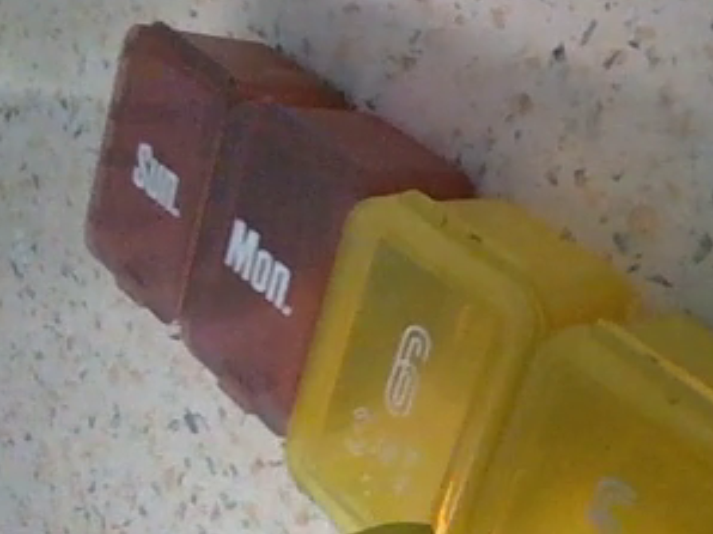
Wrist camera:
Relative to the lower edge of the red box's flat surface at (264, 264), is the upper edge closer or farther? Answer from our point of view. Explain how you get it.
Normal (right, down, forward): [-0.77, 0.10, -0.63]
Result: closer
